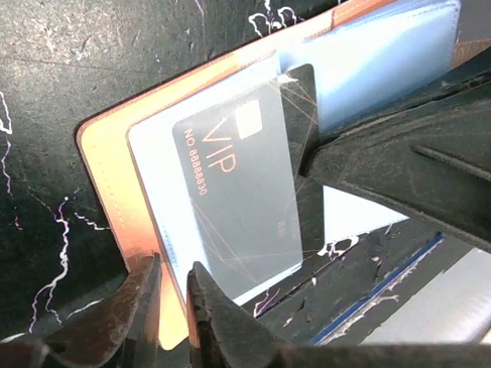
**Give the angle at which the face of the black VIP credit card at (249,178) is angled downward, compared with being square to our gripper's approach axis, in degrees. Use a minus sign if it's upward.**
-19

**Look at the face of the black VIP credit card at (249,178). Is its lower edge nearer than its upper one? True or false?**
false

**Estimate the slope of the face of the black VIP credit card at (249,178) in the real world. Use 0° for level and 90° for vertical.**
7 deg

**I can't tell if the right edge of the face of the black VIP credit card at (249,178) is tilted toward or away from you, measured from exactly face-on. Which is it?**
away from me

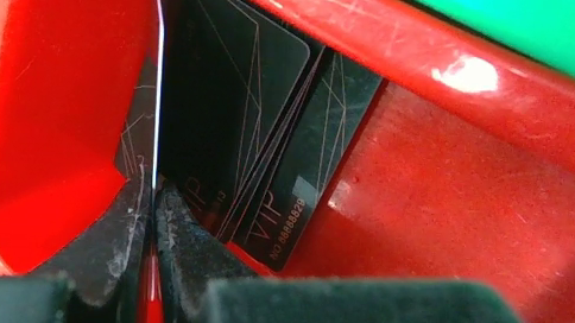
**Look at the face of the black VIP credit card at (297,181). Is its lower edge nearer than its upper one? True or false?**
false

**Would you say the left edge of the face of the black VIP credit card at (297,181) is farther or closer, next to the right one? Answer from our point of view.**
farther

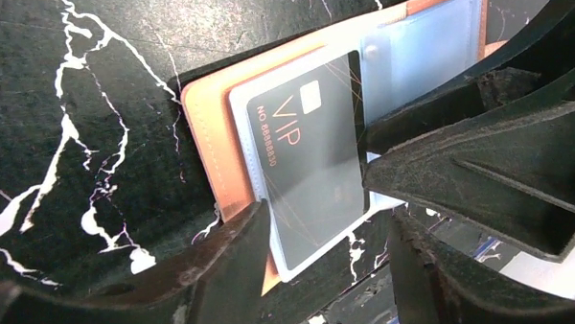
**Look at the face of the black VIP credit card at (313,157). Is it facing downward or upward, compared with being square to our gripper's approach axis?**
upward

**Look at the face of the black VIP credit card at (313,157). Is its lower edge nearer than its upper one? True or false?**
false

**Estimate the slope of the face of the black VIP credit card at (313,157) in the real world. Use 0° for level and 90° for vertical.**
2 deg

